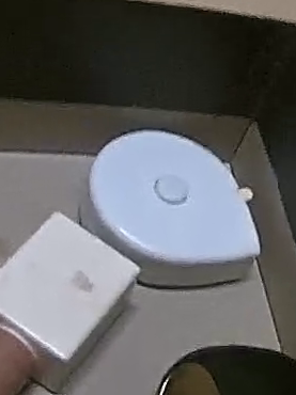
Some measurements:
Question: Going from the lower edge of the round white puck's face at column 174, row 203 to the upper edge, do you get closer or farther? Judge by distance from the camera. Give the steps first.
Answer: Normal (right, down, forward): x=0.28, y=-0.59, z=-0.76
Result: farther

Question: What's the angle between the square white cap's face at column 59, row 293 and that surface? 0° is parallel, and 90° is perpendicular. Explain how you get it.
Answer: Normal (right, down, forward): x=0.27, y=-0.61, z=-0.75
Other normal: x=0.28, y=-0.59, z=-0.76
Result: 1 deg

